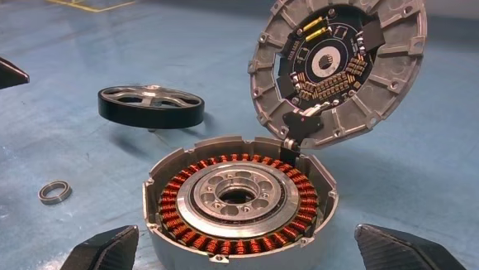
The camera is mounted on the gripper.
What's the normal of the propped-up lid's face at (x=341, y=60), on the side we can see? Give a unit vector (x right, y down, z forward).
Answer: [-0.58, -0.08, -0.81]
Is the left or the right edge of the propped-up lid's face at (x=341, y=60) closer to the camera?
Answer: Right
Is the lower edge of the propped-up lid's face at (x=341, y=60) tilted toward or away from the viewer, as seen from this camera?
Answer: Toward
